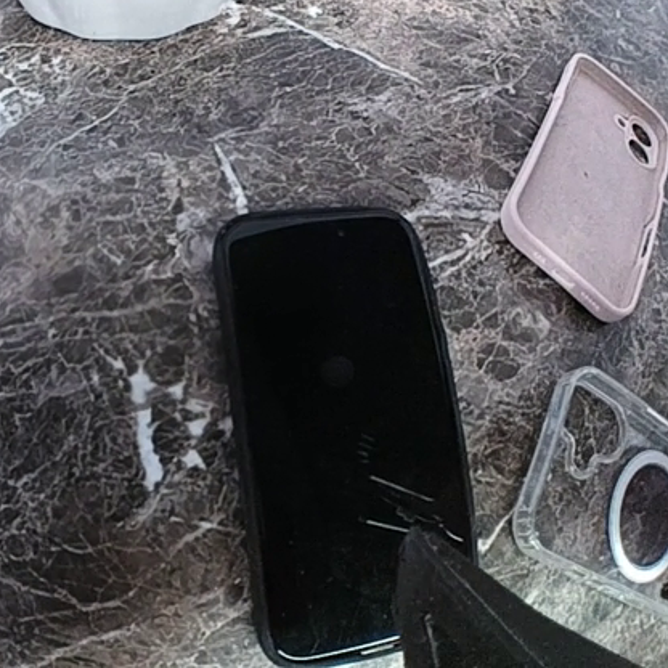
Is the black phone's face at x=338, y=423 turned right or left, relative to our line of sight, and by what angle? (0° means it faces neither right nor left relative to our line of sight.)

17 degrees right

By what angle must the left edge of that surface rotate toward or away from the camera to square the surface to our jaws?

Turn it 1 degree away from the camera

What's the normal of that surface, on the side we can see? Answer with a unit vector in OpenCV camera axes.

x=0.27, y=-0.26, z=-0.93

